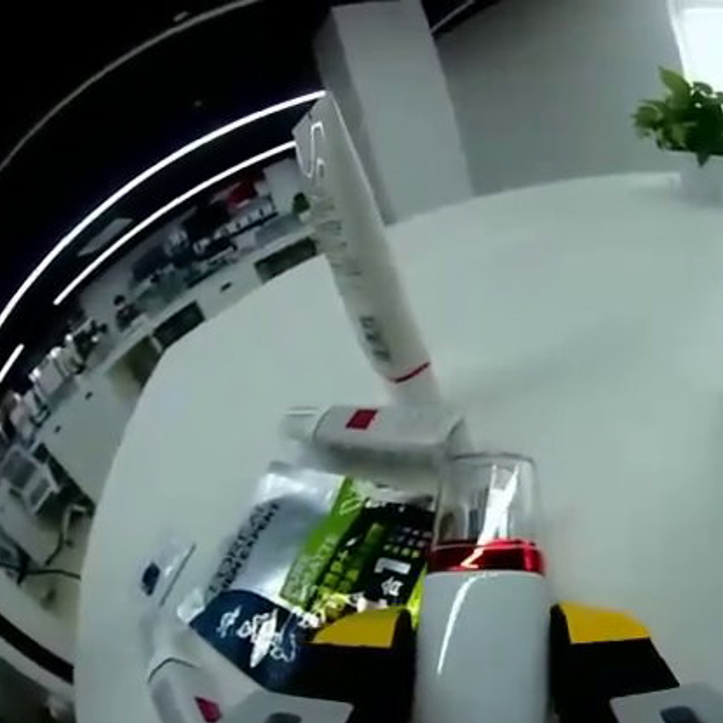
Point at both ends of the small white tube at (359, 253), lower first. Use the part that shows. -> (418, 410) and (310, 100)
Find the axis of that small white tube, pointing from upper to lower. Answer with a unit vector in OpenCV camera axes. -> x=0.38, y=0.82, z=0.43
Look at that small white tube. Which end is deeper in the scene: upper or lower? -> Lower
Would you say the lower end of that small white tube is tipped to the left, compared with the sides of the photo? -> No
